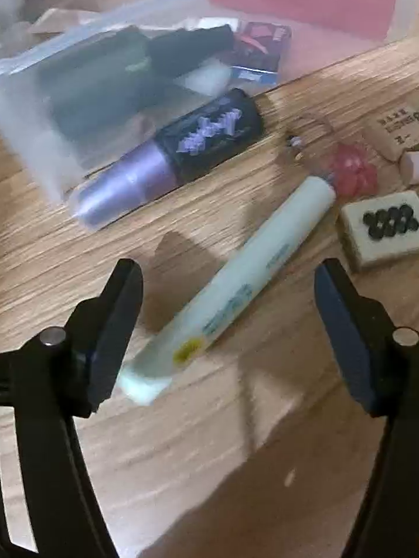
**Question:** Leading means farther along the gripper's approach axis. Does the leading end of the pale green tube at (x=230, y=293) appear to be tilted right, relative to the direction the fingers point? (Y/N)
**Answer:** Y

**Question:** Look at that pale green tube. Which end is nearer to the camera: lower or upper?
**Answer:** the lower end

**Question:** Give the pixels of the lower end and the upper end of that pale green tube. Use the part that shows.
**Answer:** (x=126, y=397) and (x=328, y=181)

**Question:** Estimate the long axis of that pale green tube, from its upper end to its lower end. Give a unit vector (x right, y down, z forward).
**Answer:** (-0.68, 0.71, -0.19)

